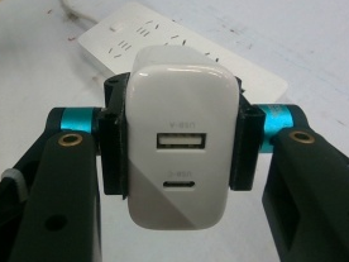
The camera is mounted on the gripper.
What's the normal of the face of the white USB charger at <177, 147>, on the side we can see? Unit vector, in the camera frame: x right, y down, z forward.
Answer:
x=0.08, y=0.36, z=-0.93
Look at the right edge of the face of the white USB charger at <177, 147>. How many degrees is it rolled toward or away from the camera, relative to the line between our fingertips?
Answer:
toward by 1°
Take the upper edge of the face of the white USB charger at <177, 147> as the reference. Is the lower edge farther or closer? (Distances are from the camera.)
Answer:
farther
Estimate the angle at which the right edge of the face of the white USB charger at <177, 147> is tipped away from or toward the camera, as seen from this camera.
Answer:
away by 5°
